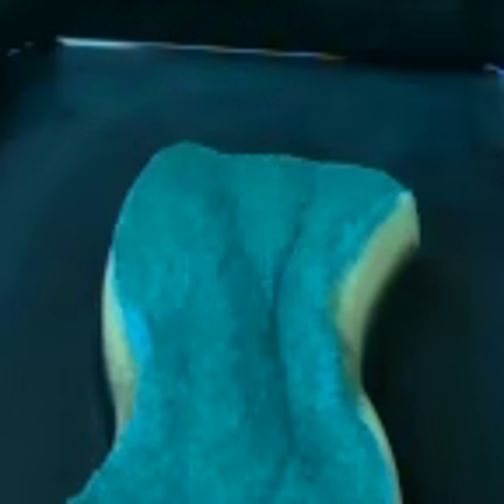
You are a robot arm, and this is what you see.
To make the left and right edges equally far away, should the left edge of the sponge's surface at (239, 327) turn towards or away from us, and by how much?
Turn it 3° towards us
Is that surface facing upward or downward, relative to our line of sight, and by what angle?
37° up
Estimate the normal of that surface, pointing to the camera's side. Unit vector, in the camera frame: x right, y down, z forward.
[-0.03, -0.65, -0.76]
